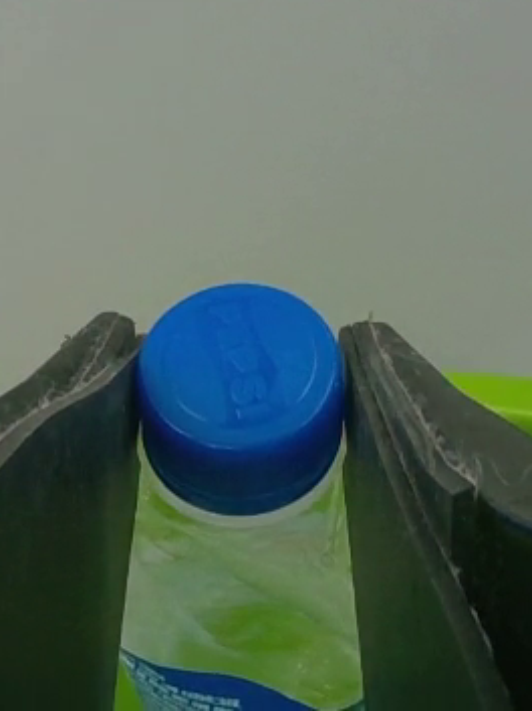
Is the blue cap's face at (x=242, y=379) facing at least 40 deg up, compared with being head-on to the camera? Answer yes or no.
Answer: no
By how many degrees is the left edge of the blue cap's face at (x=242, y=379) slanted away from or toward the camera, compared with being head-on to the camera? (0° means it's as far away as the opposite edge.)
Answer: away by 1 deg
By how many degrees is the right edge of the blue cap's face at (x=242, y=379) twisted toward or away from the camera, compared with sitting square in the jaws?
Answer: 0 deg
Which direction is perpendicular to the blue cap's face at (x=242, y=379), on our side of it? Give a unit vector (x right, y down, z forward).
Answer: x=0.00, y=-0.52, z=-0.86
